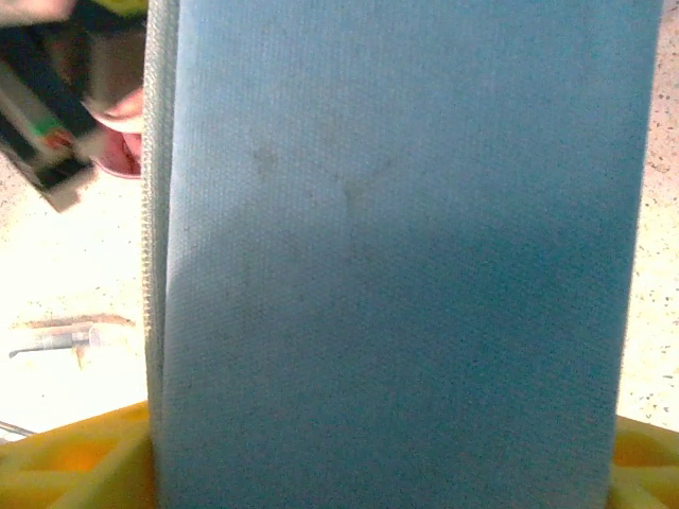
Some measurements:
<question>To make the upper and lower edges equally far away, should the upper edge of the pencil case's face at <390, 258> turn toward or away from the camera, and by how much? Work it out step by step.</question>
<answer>Normal (right, down, forward): x=-0.09, y=0.06, z=-0.99
Result: Turn it 4° away from the camera.</answer>
